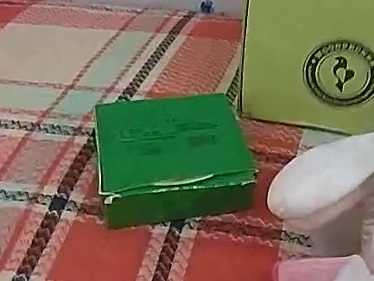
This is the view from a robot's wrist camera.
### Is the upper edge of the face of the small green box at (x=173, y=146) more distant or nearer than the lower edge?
more distant

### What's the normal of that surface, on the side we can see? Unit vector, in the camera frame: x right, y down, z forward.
[0.00, -0.79, -0.61]

